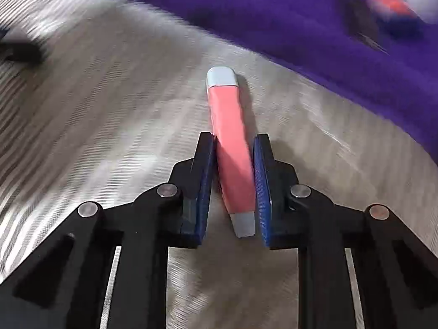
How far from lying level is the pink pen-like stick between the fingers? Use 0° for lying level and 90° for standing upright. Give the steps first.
Ends: upper x=218, y=66; lower x=246, y=236
Axis, lower to upper (right, down, forward): x=-0.13, y=-0.96, z=0.26
Up: x=-0.03, y=-0.26, z=-0.96
Result: 0°
